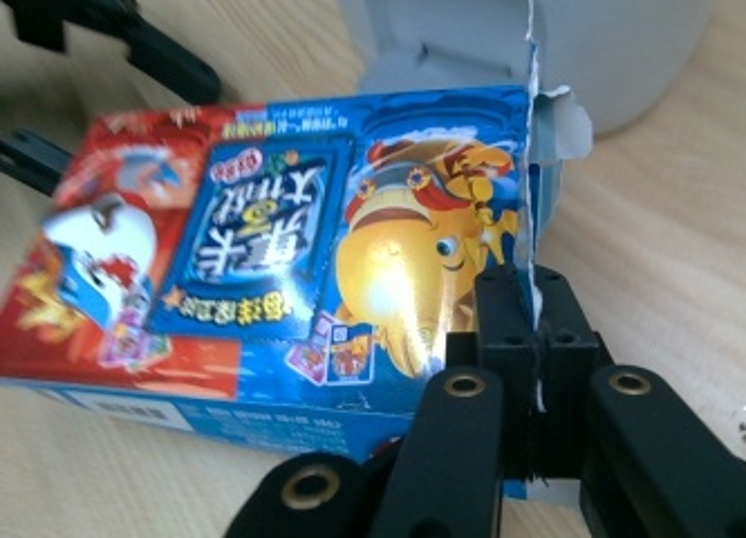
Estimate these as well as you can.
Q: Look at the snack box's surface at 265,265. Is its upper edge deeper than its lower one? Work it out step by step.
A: Normal (right, down, forward): (-0.32, -0.37, -0.87)
Result: Yes.
